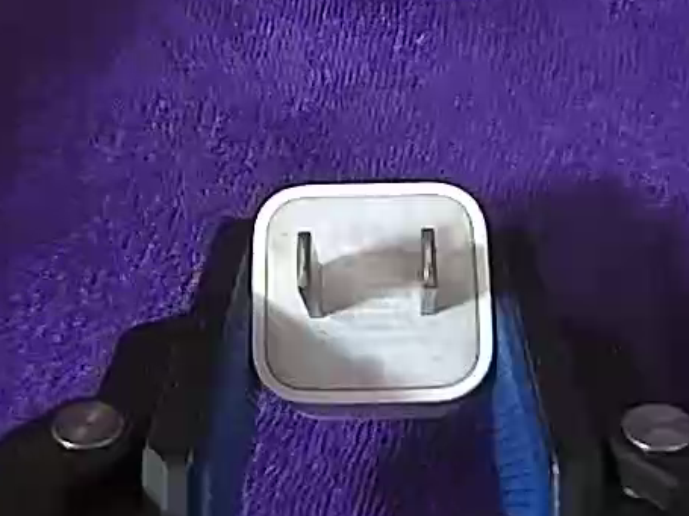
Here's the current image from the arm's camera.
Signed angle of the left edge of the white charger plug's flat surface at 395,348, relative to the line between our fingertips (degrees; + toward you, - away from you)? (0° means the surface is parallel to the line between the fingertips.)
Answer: 2
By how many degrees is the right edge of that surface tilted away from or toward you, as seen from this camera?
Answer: away by 3 deg
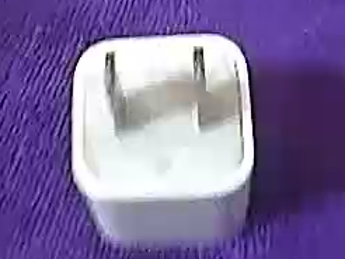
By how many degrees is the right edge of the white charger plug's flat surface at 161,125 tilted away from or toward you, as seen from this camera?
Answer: toward by 6 deg
